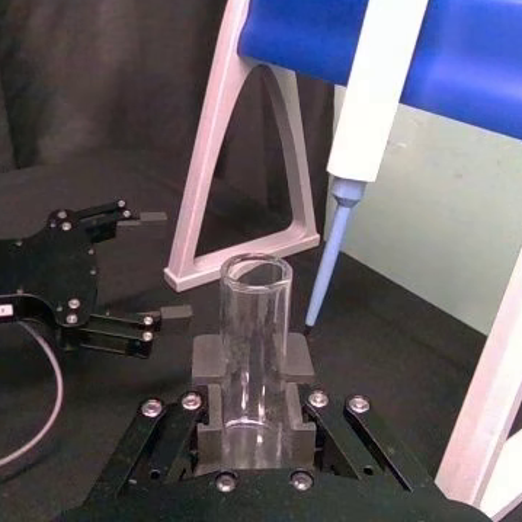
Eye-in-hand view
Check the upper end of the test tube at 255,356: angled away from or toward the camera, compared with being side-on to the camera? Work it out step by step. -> Ends: upper 260,254; lower 249,470
Axis, lower to upper (right, down, forward): (0.05, -0.95, -0.31)
Result: Toward.
